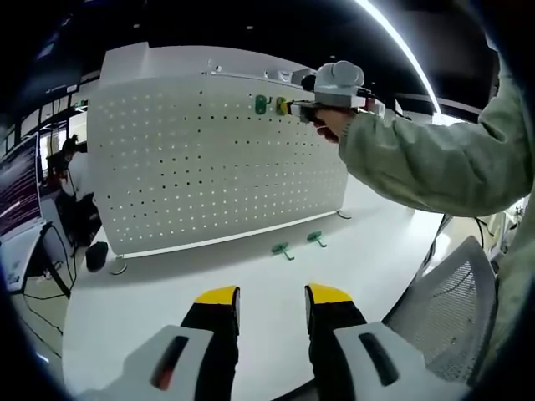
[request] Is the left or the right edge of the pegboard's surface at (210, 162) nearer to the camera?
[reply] left
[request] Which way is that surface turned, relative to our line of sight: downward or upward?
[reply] down
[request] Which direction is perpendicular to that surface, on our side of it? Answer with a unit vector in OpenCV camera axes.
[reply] (0.48, 0.35, -0.80)
